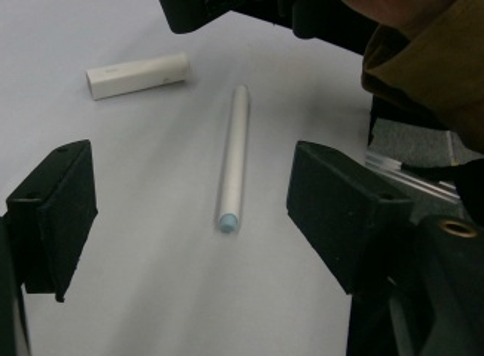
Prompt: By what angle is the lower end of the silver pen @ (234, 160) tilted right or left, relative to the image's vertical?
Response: 6 degrees left

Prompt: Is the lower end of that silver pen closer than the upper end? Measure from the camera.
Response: Yep

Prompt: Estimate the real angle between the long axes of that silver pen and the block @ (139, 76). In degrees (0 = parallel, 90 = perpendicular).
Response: 55 degrees

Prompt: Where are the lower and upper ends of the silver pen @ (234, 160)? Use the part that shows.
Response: (226, 232) and (242, 85)

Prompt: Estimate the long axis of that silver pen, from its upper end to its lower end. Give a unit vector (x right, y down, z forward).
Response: [-0.07, 0.77, -0.63]

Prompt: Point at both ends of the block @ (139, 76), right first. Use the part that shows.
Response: (189, 66) and (88, 85)

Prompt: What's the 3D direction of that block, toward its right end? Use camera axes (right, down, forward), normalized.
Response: [0.83, -0.27, 0.48]

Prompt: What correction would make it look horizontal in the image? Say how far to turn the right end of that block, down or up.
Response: Turn it 11 degrees down

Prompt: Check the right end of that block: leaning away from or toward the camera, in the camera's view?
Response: Away

